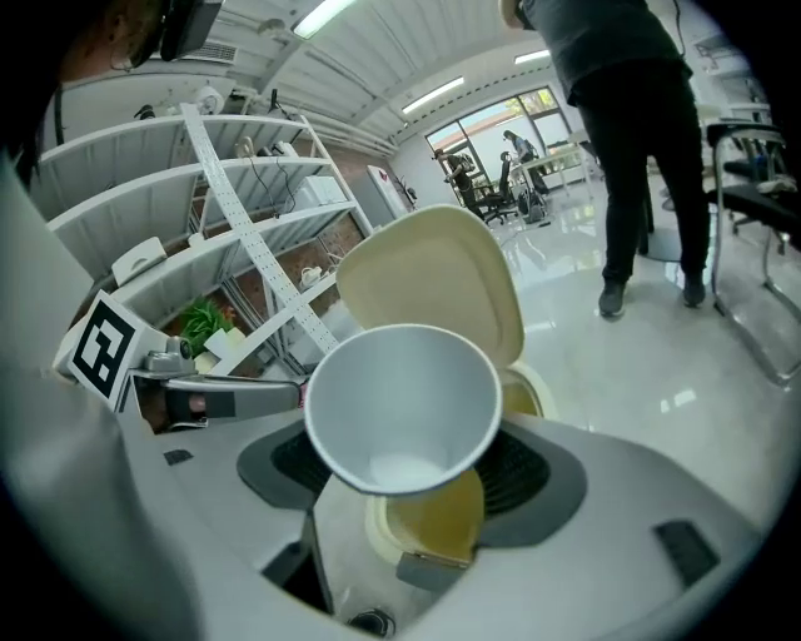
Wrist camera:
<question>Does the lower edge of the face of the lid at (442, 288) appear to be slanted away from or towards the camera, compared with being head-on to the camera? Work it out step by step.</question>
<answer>Normal (right, down, forward): (-0.23, 0.66, -0.72)
Result: away</answer>
